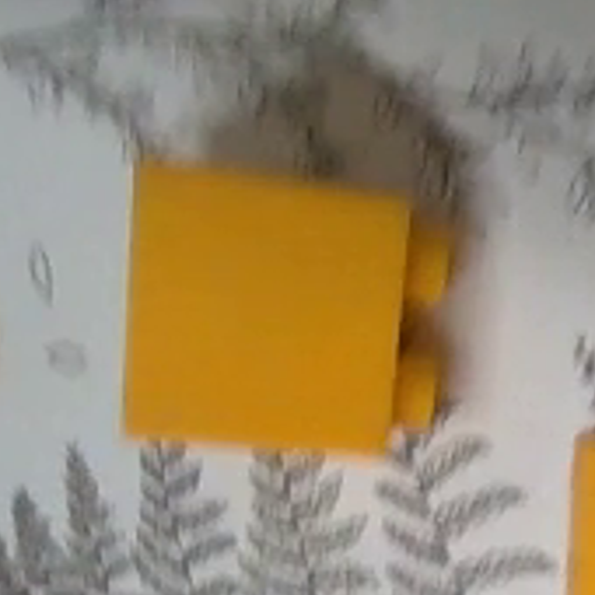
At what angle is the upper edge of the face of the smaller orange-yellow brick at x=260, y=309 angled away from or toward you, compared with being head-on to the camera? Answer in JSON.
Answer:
{"direction": "toward", "degrees": 5}
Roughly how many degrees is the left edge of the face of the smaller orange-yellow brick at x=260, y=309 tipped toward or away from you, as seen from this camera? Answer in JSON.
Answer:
{"direction": "toward", "degrees": 3}
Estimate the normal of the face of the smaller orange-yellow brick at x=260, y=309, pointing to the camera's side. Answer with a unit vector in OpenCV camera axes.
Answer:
[0.07, 0.07, -1.00]
